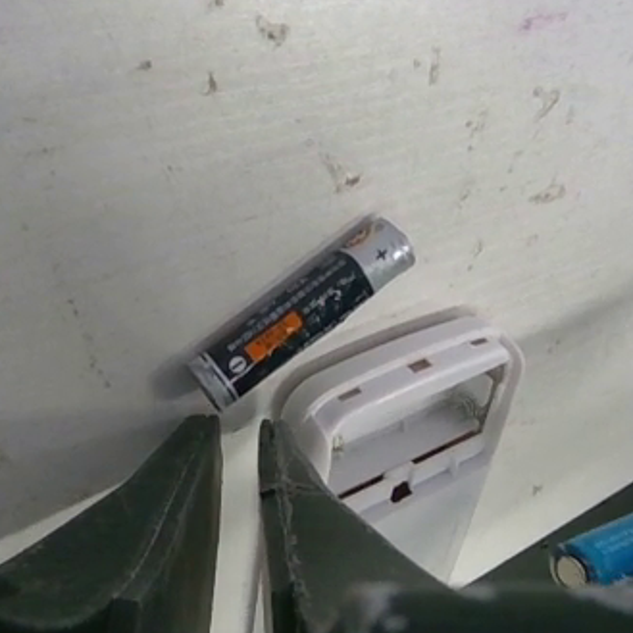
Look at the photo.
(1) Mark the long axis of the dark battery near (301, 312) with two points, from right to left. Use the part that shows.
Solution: (402, 232) and (202, 390)
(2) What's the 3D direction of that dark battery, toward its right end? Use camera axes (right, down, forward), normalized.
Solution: (0.76, -0.61, 0.22)
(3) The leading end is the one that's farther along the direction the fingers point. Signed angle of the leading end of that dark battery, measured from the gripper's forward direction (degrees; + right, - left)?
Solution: 53
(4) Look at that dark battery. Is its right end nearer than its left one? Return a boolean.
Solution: False
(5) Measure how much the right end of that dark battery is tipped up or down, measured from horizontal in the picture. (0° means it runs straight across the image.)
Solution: 38 degrees up.
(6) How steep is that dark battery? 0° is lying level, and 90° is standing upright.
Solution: 1 degree.
